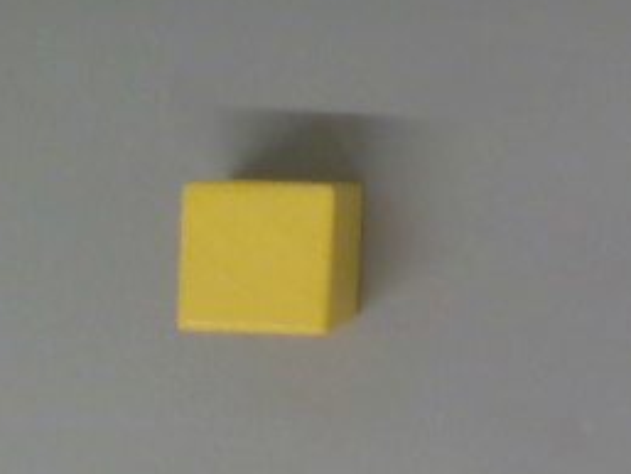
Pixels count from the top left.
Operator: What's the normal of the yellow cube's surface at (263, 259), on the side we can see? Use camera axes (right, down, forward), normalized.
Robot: x=-0.16, y=0.03, z=-0.99
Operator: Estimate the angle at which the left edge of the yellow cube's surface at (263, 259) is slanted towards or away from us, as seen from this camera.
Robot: 11° away from us
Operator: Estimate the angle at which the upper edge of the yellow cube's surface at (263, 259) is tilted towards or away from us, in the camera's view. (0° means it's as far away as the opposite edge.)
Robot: 2° towards us
